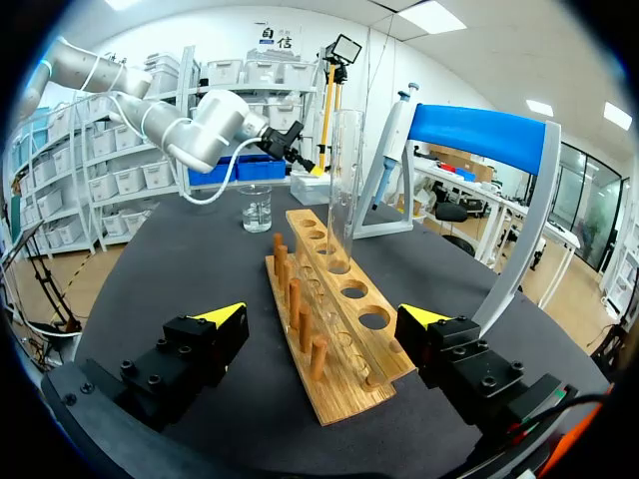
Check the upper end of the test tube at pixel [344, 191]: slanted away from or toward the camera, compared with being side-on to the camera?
Toward the camera
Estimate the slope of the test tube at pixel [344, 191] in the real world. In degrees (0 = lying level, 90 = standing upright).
89°
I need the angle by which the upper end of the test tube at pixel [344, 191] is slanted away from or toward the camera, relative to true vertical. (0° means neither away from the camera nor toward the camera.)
0°
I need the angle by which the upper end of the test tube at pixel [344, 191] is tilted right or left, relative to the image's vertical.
5° right
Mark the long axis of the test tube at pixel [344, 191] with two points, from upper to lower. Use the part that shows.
[350, 109] and [336, 273]
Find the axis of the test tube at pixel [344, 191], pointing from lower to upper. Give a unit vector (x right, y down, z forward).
x=0.04, y=-0.88, z=-0.48
